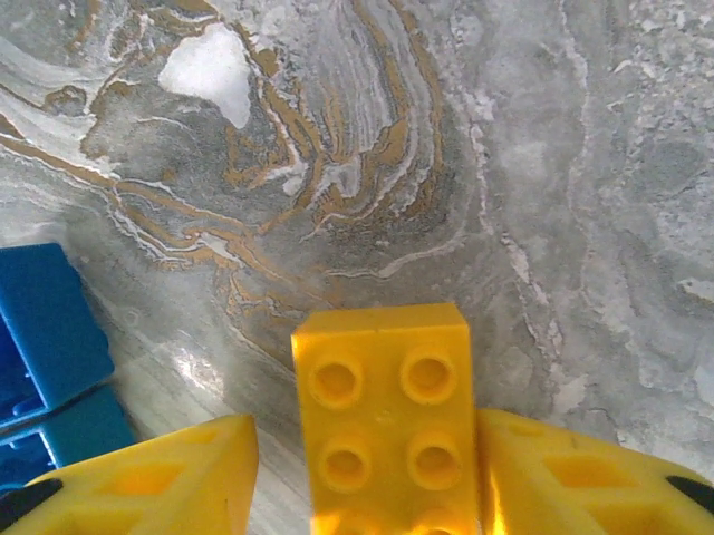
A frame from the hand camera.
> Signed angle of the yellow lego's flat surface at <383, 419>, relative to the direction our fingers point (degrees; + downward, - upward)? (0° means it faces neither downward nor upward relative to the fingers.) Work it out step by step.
Normal (right, down, forward): (-0.04, 0.11, -0.99)
Fingers: (0.00, -0.43, 0.91)
Result: -19
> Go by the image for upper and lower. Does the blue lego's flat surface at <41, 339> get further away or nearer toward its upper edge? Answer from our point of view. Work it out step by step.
Normal (right, down, forward): (0.92, -0.38, -0.10)
Result: Further away.
